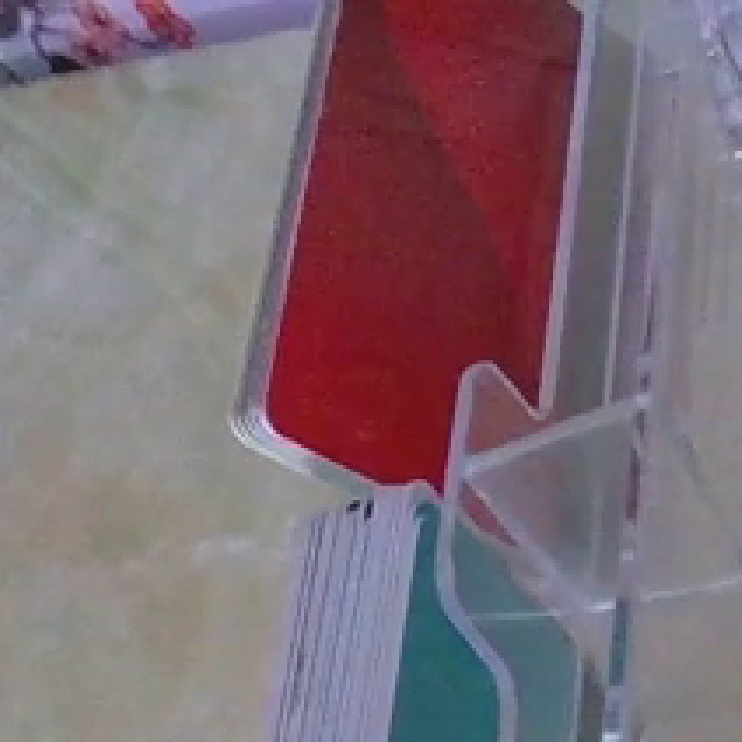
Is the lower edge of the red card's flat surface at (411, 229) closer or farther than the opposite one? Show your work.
Normal (right, down, forward): x=0.40, y=-0.47, z=-0.78
Result: closer
